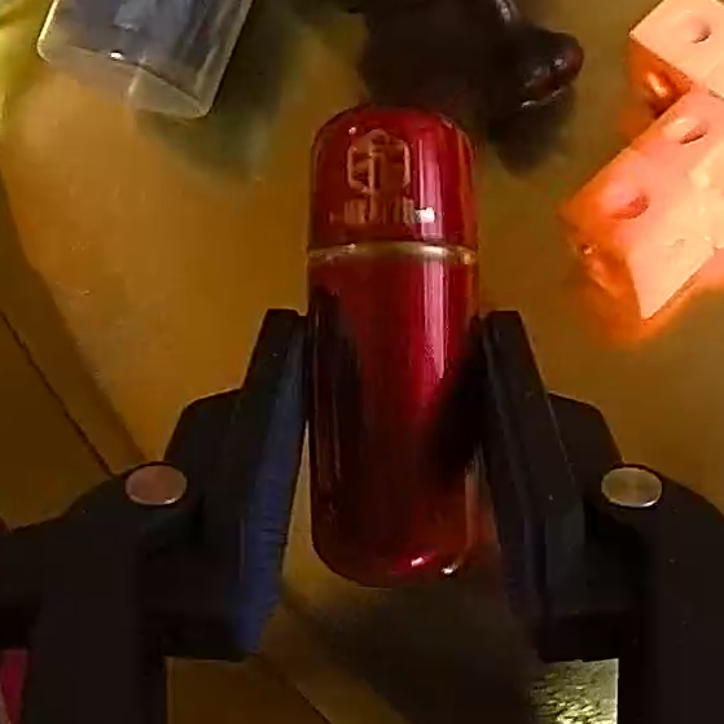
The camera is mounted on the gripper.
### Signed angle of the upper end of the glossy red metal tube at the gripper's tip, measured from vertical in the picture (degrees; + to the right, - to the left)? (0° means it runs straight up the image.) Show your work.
Ends: upper (387, 107); lower (388, 584)
Result: 0

